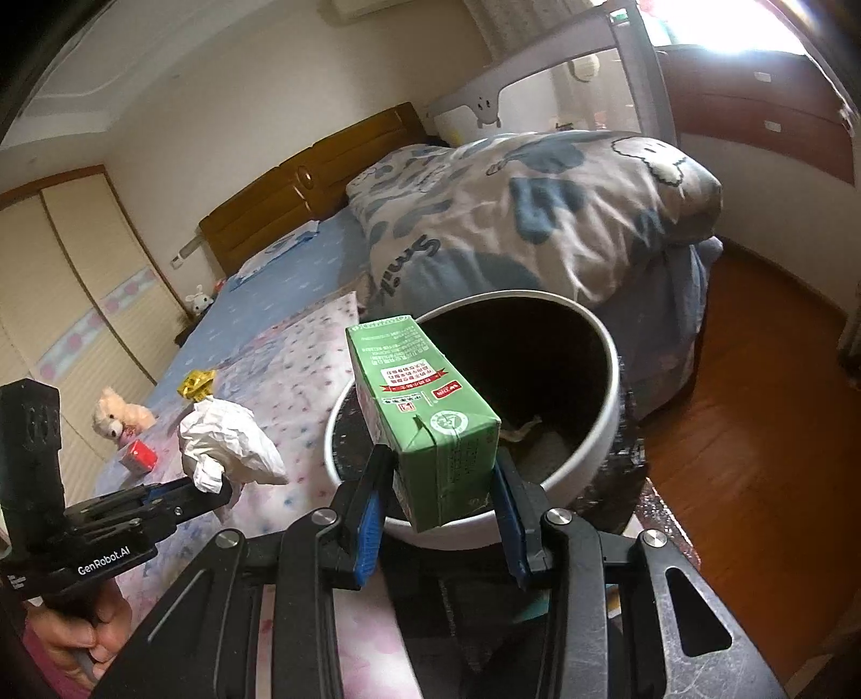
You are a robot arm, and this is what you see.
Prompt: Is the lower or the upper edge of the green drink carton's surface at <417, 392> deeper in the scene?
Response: upper

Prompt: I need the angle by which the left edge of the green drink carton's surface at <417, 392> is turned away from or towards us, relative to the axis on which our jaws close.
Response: away by 3°

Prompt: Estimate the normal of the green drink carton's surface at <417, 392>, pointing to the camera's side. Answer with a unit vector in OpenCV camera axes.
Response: [-0.07, -0.85, -0.51]

